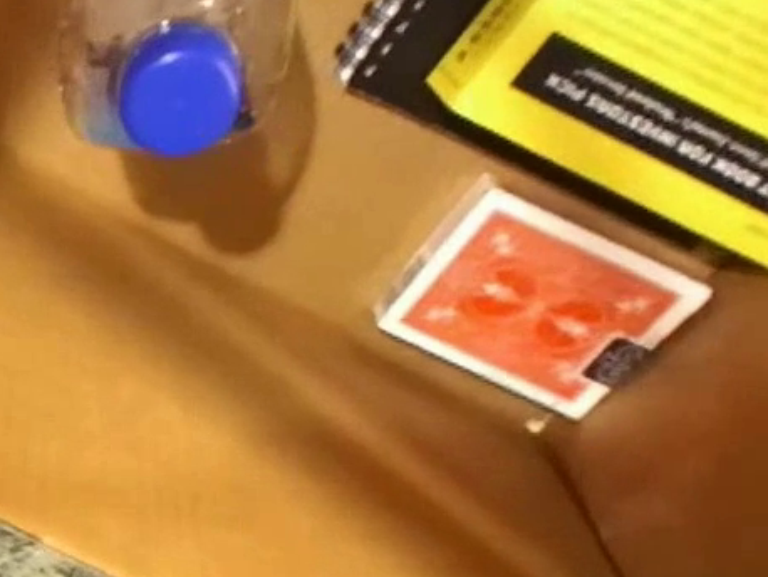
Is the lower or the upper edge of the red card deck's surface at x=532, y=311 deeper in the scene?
lower
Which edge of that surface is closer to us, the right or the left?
left
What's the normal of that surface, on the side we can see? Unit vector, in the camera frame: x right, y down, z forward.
(0.13, 0.44, -0.89)
